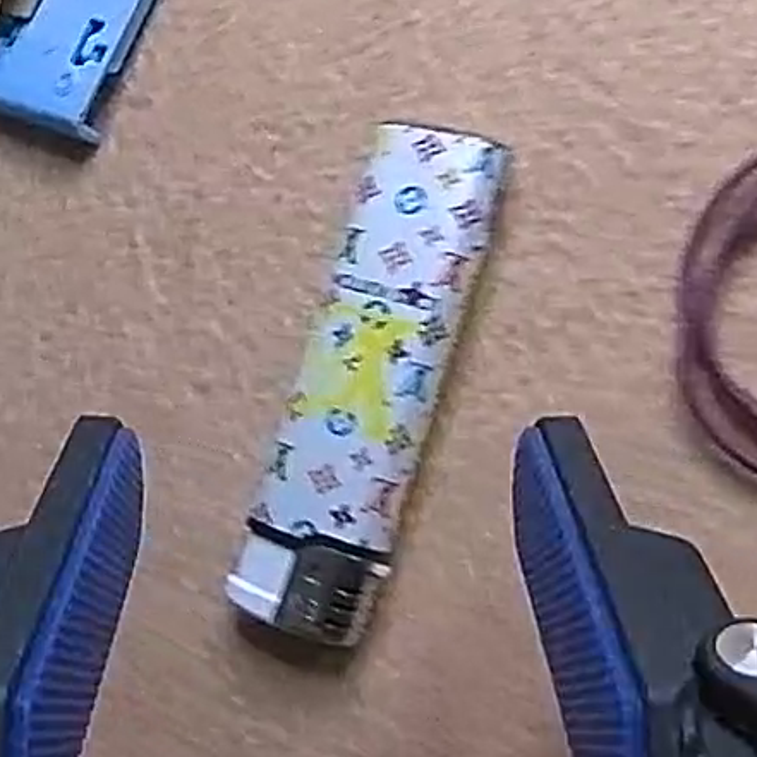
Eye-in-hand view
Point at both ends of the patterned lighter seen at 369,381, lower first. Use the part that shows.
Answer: 286,633 and 447,127
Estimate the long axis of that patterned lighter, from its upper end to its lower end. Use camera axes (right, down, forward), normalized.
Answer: x=-0.30, y=0.95, z=0.00
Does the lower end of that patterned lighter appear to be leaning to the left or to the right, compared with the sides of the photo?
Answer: left
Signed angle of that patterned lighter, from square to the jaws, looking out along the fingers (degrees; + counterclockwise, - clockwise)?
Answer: -19
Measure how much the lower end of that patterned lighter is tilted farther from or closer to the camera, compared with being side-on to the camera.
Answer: 0°
